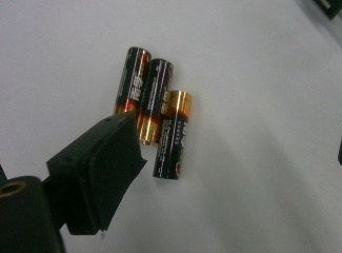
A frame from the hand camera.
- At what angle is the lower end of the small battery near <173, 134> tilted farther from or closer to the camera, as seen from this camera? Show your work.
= Ends: lower <164, 178>; upper <182, 91>
Axis, upper to lower (right, down, forward): x=-0.21, y=0.97, z=-0.15
Result: closer by 7 degrees
